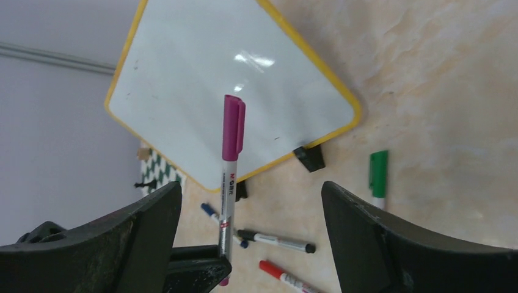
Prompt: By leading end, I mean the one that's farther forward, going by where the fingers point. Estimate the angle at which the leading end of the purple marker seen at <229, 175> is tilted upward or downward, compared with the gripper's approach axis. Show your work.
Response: Ends: upper <235, 95>; lower <223, 261>
Axis, lower to upper (right, down, forward): (0.10, -0.96, -0.27)
Fingers: (0.00, -0.76, 0.65)
Result: 56 degrees up

